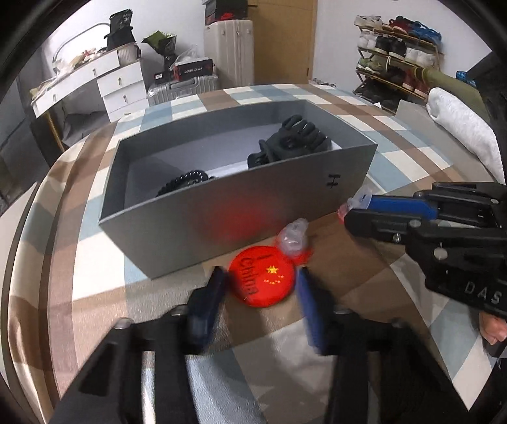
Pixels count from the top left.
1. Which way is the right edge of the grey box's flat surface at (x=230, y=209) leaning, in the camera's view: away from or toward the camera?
away
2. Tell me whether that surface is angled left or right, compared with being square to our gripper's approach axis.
right
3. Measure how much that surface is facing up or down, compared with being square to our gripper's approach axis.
down by 35 degrees
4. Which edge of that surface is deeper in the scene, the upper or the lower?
lower
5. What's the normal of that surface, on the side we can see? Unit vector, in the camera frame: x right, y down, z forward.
[0.39, 0.67, -0.63]
